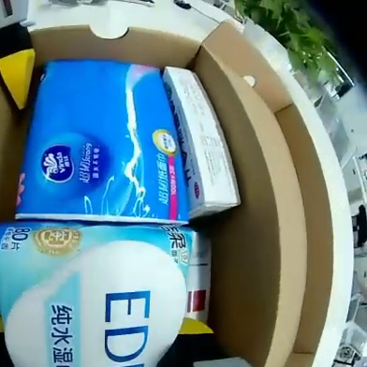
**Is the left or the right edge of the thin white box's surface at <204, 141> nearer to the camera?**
Left

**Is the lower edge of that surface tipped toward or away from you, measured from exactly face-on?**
Toward

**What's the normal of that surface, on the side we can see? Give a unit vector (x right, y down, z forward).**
(0.39, -0.36, -0.85)

